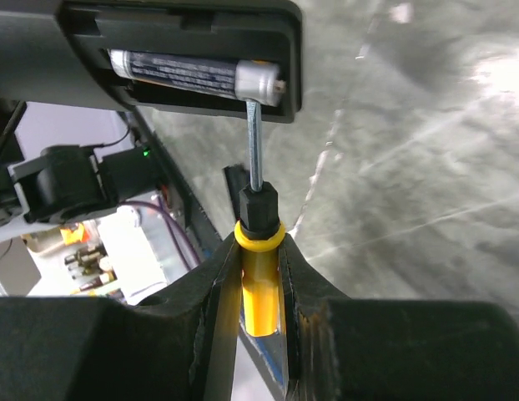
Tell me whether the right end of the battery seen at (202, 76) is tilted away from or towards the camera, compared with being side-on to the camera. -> towards
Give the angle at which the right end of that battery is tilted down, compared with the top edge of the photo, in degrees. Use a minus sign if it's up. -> 9
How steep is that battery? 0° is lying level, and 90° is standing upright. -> 43°
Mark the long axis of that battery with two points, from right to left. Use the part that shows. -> (285, 89) and (109, 62)
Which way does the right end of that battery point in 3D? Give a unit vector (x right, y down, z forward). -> [0.97, 0.20, -0.17]
